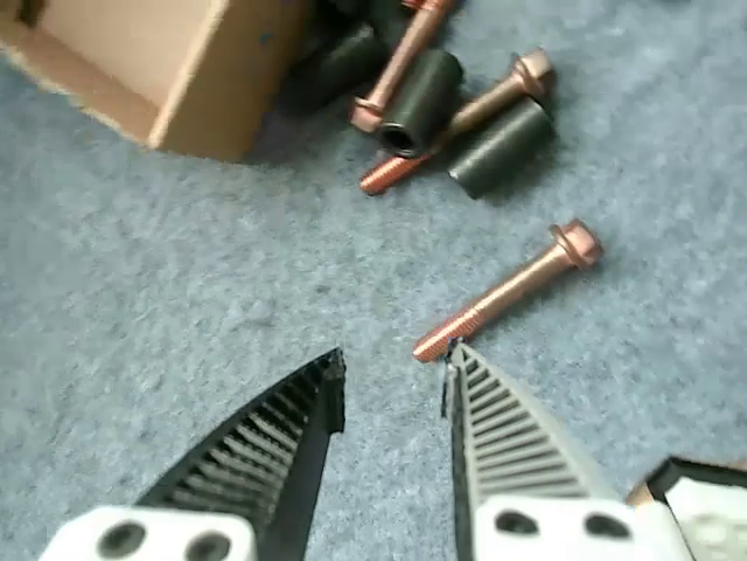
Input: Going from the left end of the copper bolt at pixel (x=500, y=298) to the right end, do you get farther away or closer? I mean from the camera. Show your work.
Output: Ends: right (x=594, y=235); left (x=414, y=355)
Axis, left to right (right, down, forward): (0.74, -0.57, -0.36)
Result: closer
